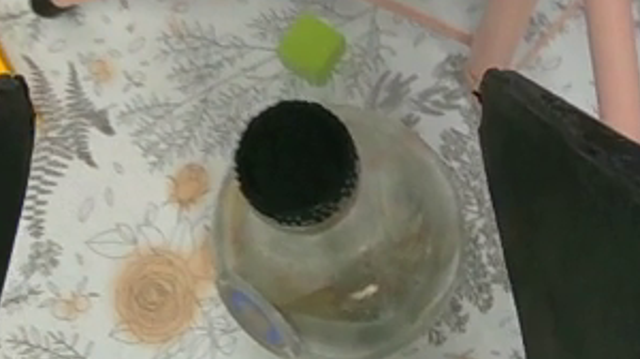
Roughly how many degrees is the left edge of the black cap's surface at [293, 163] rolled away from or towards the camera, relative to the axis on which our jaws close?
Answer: away by 5°
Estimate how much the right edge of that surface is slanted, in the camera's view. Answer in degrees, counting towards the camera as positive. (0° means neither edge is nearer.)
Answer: 4
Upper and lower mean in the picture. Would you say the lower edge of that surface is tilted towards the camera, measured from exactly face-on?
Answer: yes
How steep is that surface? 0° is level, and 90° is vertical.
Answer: 4°
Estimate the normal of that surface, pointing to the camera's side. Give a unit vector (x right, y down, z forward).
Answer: (-0.04, -0.16, -0.99)
